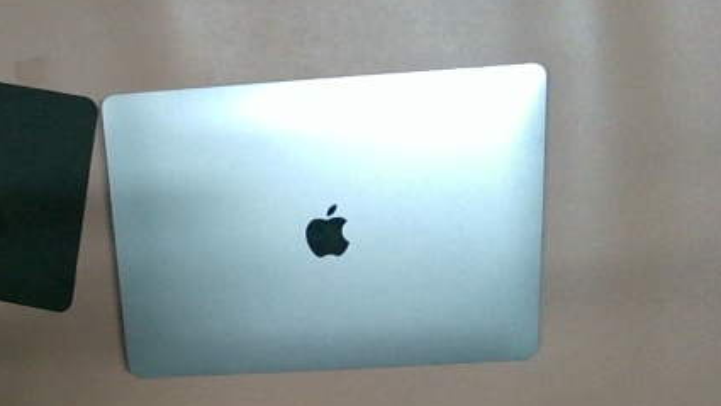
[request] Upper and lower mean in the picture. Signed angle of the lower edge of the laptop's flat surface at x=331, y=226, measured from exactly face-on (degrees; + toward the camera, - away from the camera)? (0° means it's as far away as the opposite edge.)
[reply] -10
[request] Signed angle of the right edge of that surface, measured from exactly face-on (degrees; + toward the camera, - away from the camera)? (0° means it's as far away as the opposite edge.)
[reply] -9
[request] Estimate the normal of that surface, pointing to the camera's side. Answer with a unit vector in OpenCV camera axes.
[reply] x=0.19, y=0.14, z=-0.97
